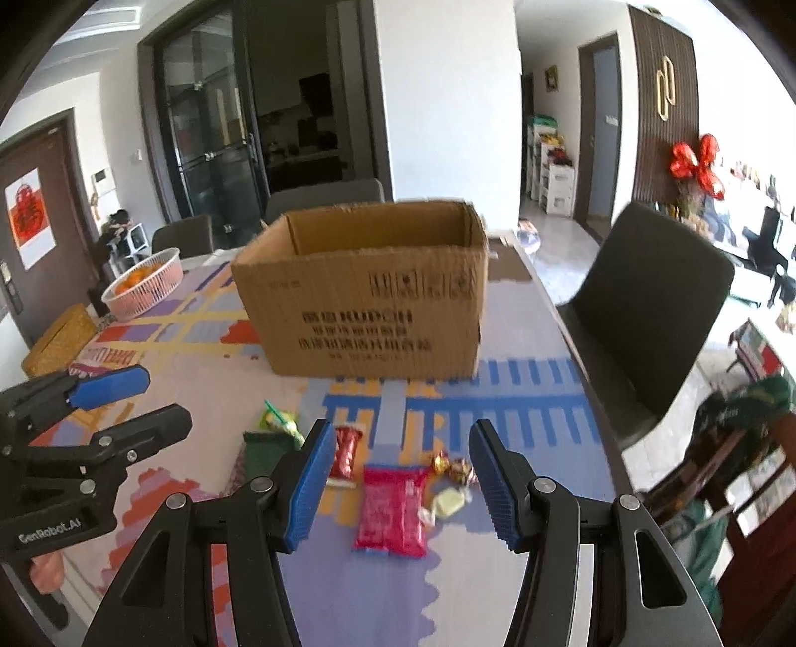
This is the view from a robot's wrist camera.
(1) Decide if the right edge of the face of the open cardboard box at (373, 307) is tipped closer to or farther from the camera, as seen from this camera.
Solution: Closer
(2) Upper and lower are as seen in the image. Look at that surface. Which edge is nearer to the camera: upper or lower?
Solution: Upper
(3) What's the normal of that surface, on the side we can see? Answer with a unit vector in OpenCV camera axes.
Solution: [-0.11, 0.63, -0.77]
